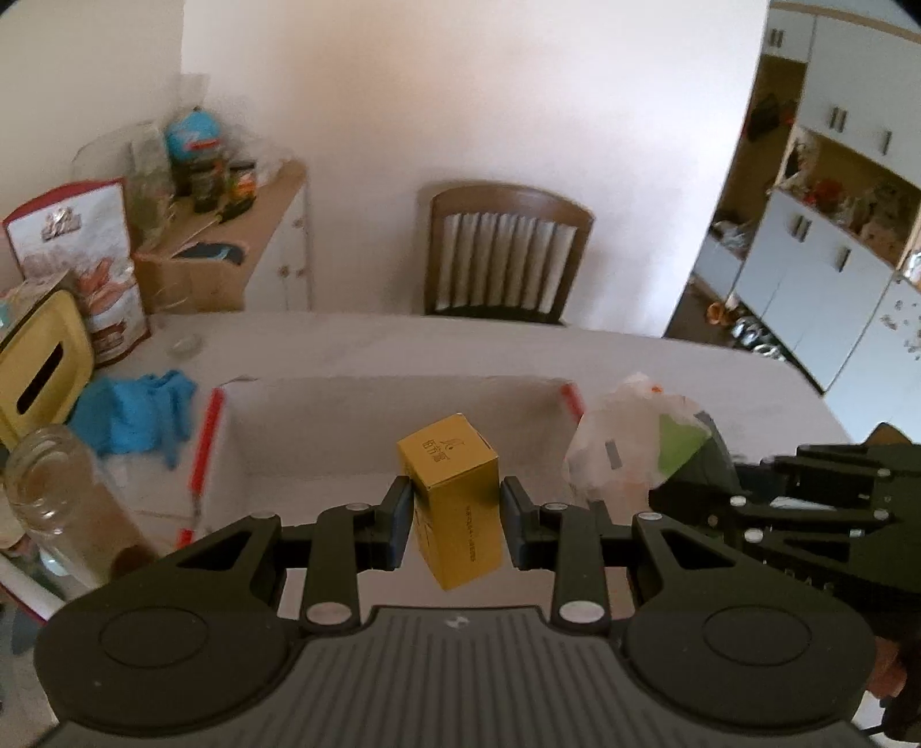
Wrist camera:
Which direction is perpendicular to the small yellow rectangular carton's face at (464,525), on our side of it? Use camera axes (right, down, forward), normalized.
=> x=0.36, y=0.44, z=-0.82
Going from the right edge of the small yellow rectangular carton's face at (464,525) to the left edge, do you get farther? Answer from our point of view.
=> no
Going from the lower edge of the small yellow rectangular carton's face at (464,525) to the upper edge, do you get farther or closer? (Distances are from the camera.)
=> closer
